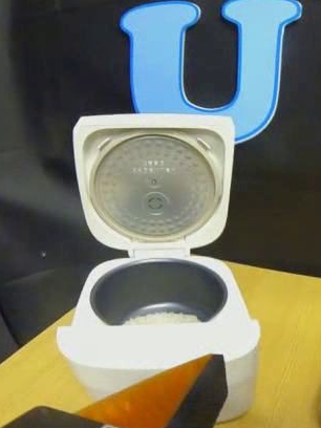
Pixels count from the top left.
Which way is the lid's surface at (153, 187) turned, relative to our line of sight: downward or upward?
downward
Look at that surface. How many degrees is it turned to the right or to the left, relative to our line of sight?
3 deg to the left
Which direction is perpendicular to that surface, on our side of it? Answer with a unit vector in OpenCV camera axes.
x=-0.02, y=0.51, z=-0.86
